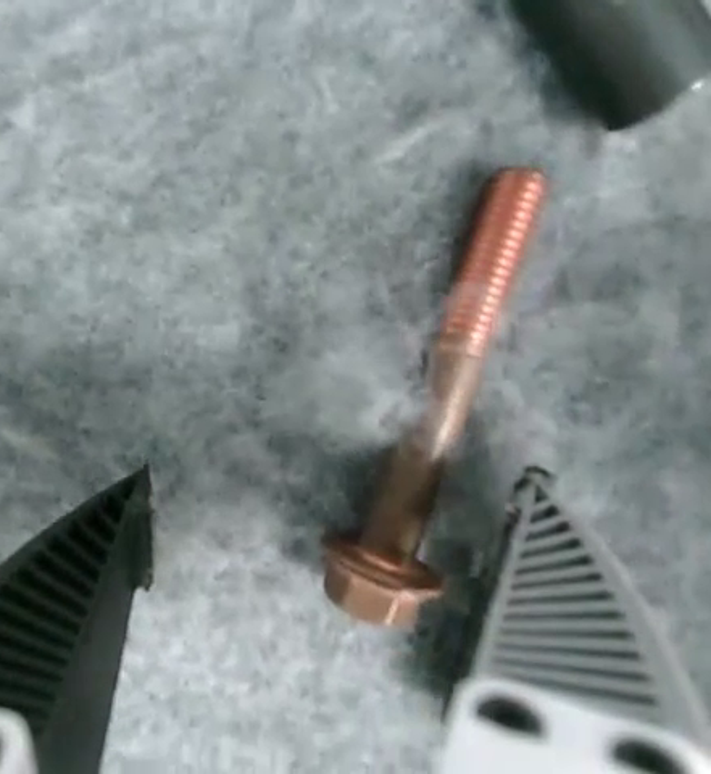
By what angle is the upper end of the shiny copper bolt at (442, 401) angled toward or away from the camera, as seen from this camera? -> toward by 5 degrees
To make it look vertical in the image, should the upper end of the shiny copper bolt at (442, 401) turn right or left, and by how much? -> turn it left by 20 degrees
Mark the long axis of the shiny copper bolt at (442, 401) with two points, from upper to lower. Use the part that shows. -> (526, 168) and (364, 622)
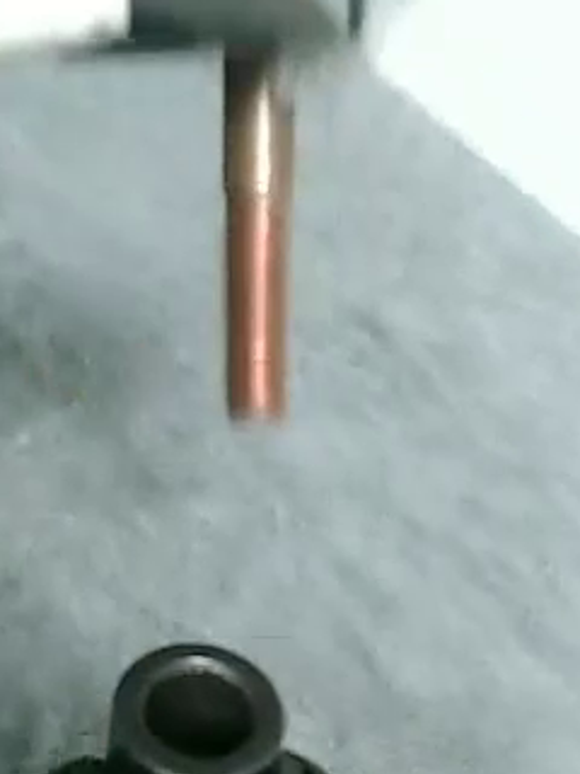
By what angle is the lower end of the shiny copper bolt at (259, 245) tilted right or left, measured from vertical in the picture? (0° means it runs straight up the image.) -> left by 1 degree
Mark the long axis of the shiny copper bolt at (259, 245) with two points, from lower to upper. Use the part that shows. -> (257, 419) and (261, 51)
